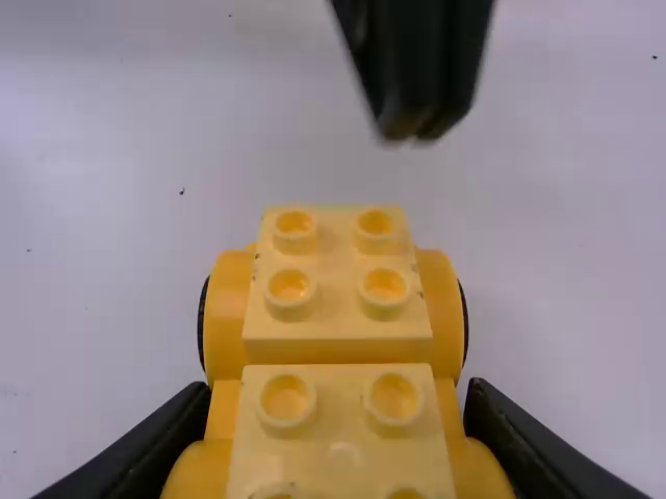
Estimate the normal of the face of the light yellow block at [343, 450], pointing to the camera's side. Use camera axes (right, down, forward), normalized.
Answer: (-0.01, -0.65, -0.76)
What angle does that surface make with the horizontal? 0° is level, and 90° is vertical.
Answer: 3 deg.
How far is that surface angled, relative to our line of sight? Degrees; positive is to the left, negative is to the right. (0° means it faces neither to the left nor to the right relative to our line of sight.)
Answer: 0
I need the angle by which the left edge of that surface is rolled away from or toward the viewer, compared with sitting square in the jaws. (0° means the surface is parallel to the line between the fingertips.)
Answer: 0 deg.
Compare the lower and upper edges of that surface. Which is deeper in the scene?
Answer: Upper.
